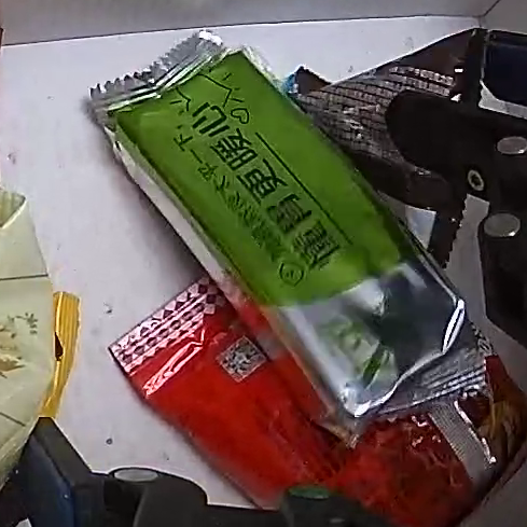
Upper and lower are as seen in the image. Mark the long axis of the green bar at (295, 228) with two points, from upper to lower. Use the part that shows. (137, 42) and (437, 425)
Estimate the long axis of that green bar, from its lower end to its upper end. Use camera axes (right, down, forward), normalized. [-0.59, -0.76, 0.28]
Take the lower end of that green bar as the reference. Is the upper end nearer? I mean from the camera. nope
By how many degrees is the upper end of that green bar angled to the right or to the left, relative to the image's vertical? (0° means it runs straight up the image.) 38° left
